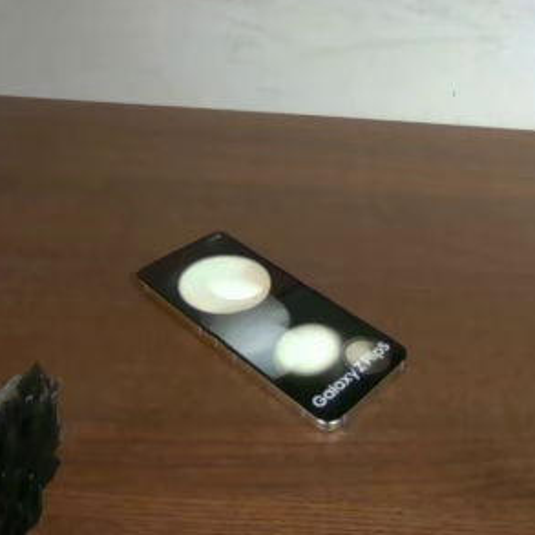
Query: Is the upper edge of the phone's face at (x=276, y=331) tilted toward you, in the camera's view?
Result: No
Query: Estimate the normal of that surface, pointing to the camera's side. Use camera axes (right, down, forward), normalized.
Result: (-0.02, -0.78, -0.62)
